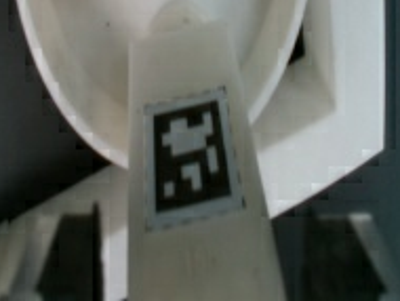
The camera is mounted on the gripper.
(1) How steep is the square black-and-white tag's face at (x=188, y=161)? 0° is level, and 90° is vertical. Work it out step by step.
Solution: Normal (right, down, forward): [-0.07, -0.65, -0.76]
Up: [0.15, 0.54, -0.83]
Result: 74°
